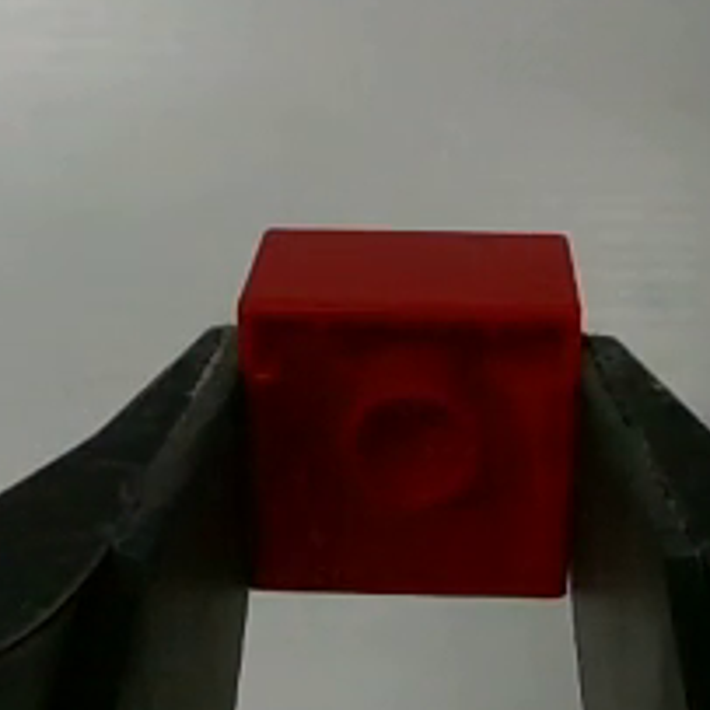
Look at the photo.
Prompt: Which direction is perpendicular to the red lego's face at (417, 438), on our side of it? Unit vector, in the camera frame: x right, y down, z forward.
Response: x=-0.08, y=0.40, z=-0.91

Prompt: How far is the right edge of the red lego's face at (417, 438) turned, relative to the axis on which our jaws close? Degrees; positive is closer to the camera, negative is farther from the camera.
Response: 1

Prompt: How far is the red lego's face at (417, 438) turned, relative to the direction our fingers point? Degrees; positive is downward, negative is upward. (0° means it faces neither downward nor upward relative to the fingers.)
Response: -33

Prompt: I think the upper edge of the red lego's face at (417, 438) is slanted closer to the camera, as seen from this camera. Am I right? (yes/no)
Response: yes

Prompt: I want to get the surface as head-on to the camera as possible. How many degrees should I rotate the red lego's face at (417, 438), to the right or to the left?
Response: turn it 2° right

